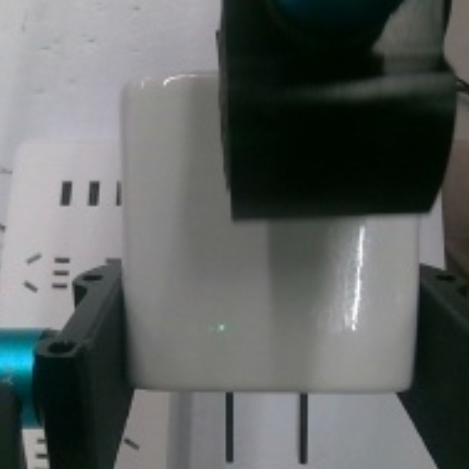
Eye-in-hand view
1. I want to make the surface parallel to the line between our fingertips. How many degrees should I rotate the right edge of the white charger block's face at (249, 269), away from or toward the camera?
turn it 4 degrees away from the camera
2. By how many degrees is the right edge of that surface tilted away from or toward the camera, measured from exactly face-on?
1 degree toward
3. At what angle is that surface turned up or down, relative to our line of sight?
4 degrees down
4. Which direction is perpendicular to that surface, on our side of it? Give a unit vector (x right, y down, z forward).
x=-0.04, y=0.00, z=-1.00
